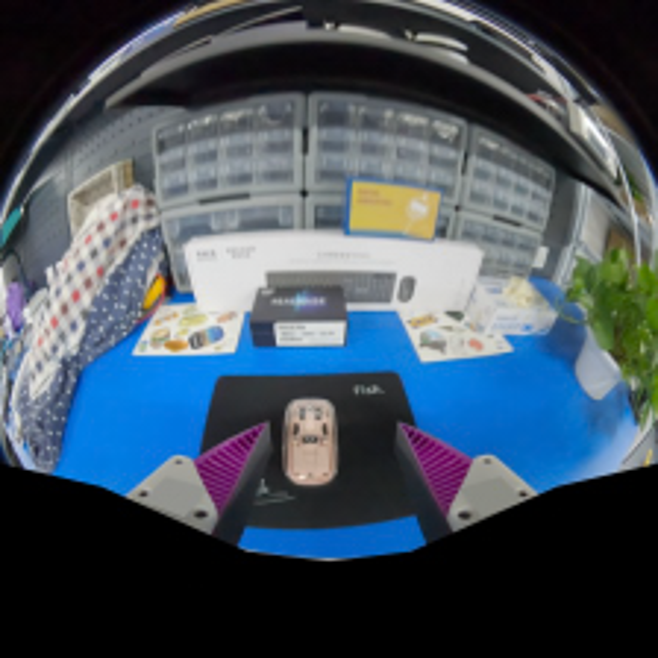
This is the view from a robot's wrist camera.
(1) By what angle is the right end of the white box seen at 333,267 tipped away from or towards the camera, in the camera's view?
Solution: Away from the camera by 9°.
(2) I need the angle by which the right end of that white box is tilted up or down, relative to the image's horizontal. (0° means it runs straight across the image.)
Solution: Down by 3°.
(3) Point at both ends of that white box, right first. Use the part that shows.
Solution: 479,283 and 186,265
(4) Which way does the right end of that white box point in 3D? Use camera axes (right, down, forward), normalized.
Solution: [0.99, 0.03, 0.10]
